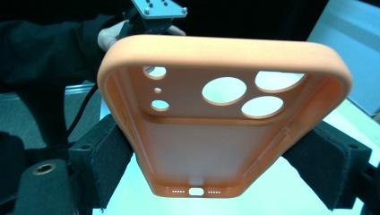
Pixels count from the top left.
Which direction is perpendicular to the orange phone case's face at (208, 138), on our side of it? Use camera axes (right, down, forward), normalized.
(-0.02, 0.77, -0.64)
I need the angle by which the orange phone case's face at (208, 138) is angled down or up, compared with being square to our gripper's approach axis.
down by 33 degrees
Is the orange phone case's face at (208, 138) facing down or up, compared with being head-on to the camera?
down
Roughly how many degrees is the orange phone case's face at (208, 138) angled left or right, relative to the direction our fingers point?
left by 1 degree
